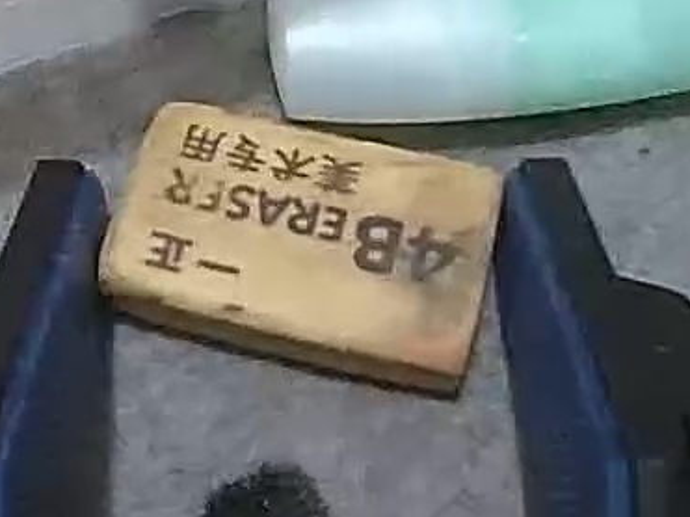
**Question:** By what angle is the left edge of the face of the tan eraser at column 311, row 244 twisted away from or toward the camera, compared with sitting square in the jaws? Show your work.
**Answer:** Normal (right, down, forward): (0.06, -0.29, -0.96)
Line between the fingertips: (1.00, 0.00, 0.05)
Result: Toward the camera by 1 deg.

